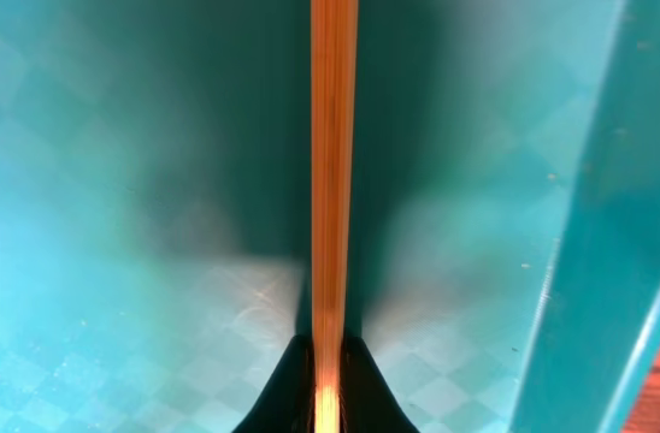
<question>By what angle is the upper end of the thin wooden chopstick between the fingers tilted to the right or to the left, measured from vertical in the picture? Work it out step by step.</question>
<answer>Ends: upper (333, 0); lower (326, 432)
Result: 1 degree to the right.</answer>
